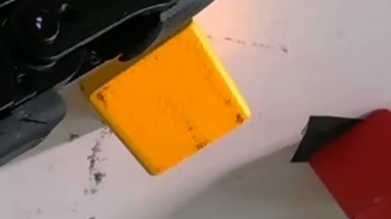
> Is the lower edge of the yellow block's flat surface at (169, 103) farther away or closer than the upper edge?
Farther away.
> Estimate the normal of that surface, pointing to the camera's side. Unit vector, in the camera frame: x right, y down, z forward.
(0.29, 0.48, -0.83)
